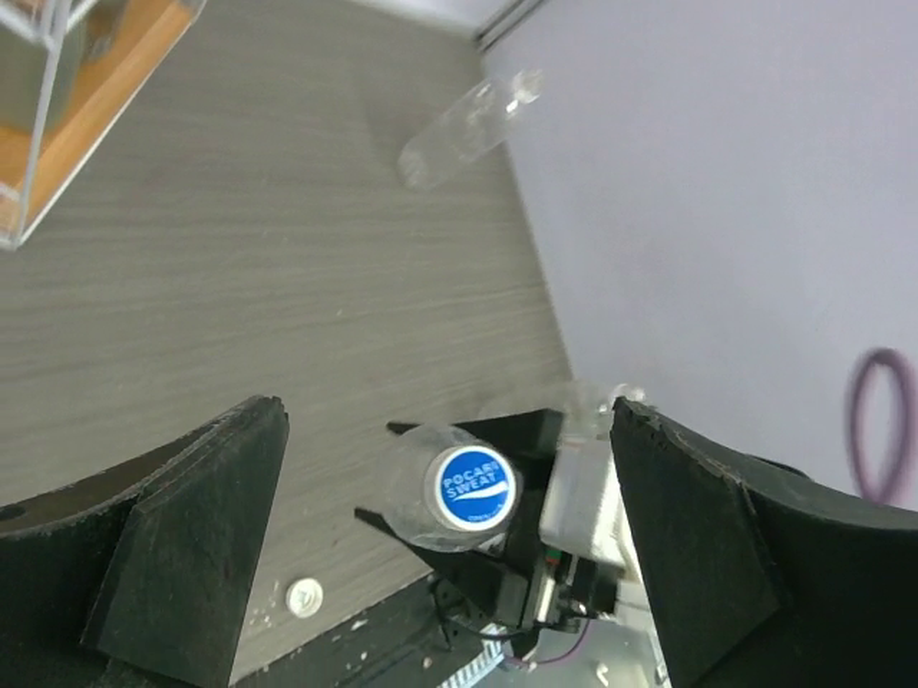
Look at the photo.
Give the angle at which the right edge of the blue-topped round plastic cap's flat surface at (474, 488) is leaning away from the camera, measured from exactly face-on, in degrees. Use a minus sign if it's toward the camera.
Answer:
6
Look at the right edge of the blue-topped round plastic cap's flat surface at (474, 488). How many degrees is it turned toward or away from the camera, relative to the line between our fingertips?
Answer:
away by 4°
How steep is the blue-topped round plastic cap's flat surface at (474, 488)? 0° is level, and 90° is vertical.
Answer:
37°
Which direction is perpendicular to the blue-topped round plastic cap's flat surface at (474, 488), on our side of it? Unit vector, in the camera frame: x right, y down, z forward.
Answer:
(0.08, -0.25, -0.96)
